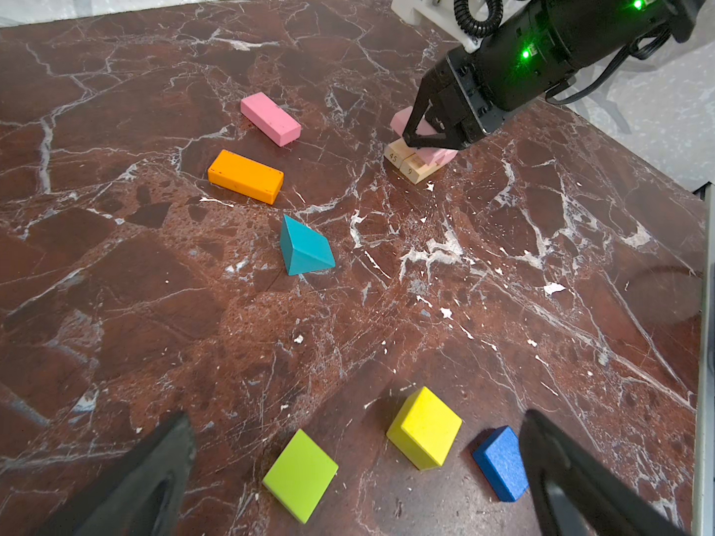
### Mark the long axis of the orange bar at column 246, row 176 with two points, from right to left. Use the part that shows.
column 280, row 190 and column 210, row 162

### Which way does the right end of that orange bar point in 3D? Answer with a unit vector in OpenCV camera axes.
[0.93, 0.35, 0.09]

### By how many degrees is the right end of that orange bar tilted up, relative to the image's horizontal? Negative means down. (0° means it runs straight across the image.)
-22

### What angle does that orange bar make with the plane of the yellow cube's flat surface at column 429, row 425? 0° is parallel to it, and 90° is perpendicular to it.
0°

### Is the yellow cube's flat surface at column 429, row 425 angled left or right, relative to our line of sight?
right

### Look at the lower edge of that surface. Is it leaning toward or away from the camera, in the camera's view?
toward the camera

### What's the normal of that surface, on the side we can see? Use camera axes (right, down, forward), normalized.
[0.26, -0.49, -0.83]

